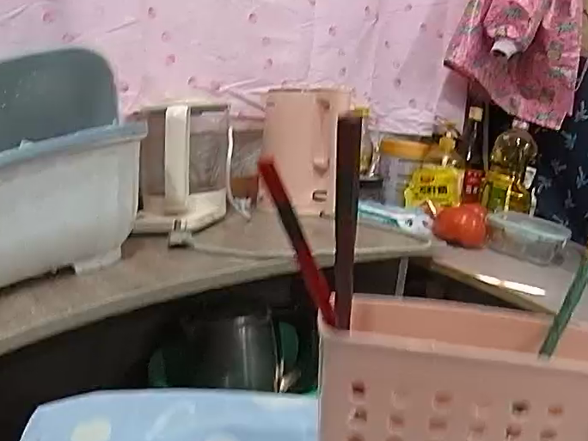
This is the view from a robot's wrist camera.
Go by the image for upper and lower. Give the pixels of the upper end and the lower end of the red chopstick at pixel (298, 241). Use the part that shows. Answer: (263, 157) and (332, 327)
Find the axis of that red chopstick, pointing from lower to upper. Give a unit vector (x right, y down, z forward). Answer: [-0.35, -0.91, -0.22]
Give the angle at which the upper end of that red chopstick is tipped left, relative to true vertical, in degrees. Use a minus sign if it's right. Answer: 22
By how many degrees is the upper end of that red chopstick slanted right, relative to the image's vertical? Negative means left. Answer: -22
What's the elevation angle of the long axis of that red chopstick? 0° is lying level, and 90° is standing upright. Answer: 68°.
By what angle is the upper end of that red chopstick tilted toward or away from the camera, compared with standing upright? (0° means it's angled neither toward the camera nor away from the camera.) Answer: Toward by 1°.
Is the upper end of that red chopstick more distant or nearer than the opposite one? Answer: Nearer.
